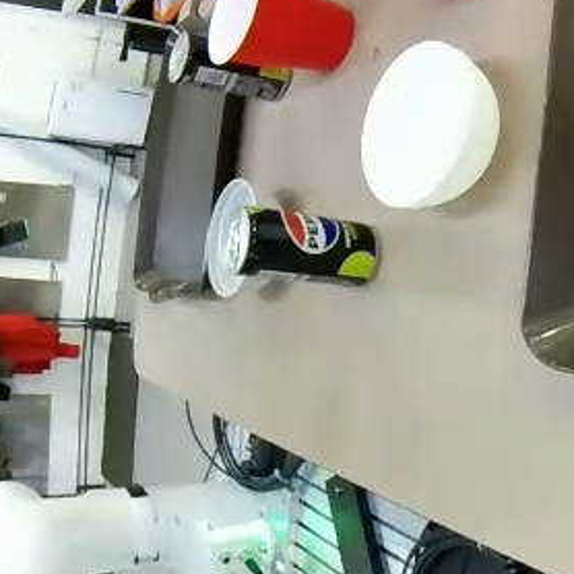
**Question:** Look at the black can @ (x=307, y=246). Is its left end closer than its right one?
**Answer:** Yes.

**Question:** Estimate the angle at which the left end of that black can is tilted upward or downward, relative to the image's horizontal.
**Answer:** 9 degrees upward.

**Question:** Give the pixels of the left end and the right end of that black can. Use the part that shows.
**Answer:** (x=235, y=235) and (x=378, y=259)

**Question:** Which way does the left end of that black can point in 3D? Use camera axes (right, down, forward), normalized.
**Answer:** (-0.89, -0.12, -0.44)

